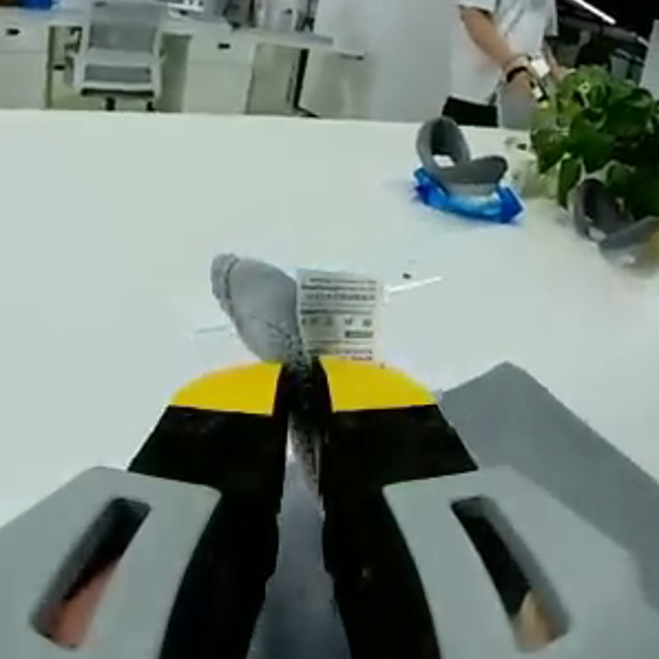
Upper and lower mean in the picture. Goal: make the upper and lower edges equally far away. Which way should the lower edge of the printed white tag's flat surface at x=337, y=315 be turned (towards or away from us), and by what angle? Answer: Turn it away from us by 14°.
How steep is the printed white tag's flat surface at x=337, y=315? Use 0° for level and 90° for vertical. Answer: 38°.
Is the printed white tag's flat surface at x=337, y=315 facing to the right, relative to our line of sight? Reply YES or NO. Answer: YES
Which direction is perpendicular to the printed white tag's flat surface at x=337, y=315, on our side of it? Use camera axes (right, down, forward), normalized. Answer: (0.16, -0.20, -0.97)
